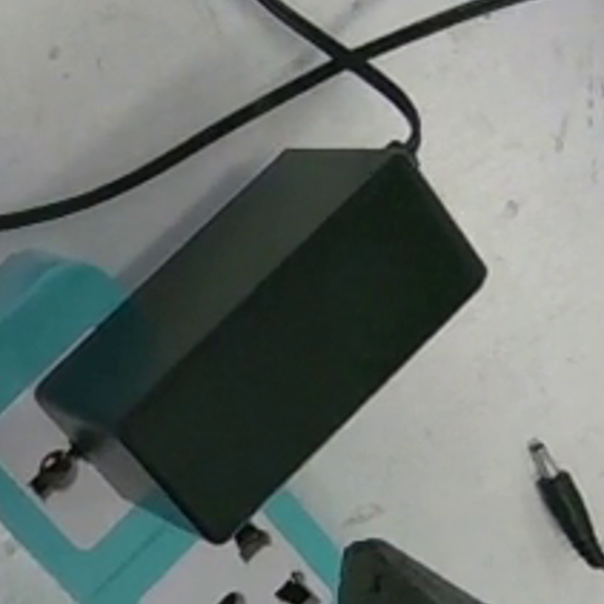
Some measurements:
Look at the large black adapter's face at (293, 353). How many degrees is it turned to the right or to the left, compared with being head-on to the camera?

Right by 27°

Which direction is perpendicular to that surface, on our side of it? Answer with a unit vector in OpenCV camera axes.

[0.45, 0.06, -0.89]

